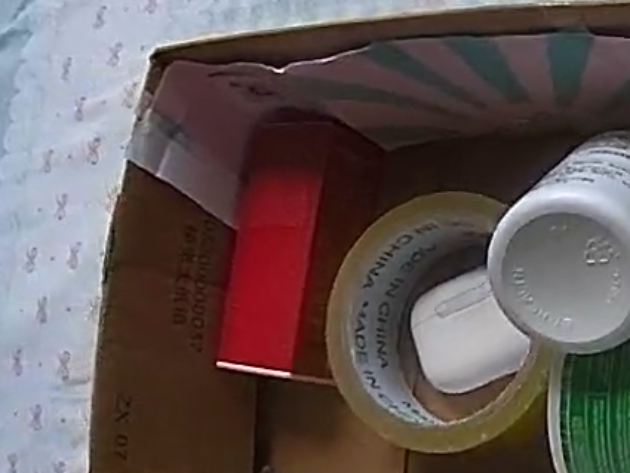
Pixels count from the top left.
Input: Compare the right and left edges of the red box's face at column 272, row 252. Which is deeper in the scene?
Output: Left.
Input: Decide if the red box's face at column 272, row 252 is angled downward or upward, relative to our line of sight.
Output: Up.
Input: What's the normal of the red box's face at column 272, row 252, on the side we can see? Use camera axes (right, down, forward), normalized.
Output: x=-0.56, y=-0.23, z=-0.79
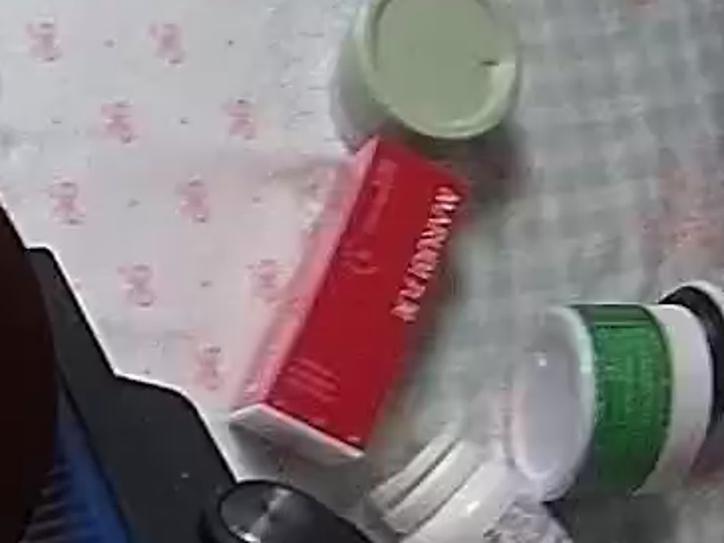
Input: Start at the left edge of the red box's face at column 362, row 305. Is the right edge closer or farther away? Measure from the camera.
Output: Farther away.
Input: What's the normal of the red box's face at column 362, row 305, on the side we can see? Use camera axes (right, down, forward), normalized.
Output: x=0.36, y=-0.19, z=-0.91
